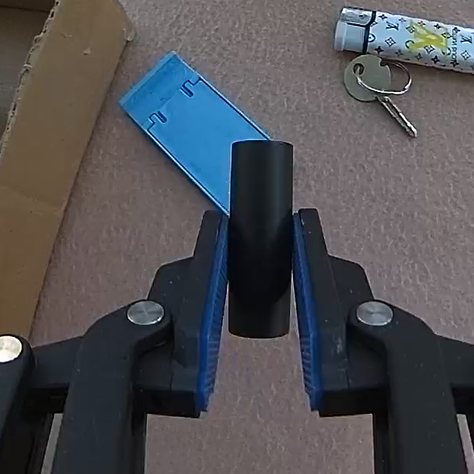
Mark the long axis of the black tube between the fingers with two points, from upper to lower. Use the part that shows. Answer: (x=259, y=139) and (x=258, y=338)
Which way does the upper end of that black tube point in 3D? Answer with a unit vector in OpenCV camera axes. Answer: [0.01, -0.99, -0.11]
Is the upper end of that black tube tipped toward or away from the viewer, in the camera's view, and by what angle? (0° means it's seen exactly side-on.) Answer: Toward the viewer by 7 degrees
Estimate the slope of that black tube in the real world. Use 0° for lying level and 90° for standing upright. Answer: 13 degrees
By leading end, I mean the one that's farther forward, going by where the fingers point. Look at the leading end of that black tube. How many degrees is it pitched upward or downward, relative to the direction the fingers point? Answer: Upward by 65 degrees
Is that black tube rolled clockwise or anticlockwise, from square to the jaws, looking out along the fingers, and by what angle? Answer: 0 degrees
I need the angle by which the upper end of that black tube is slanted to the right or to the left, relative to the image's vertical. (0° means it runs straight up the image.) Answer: 0 degrees
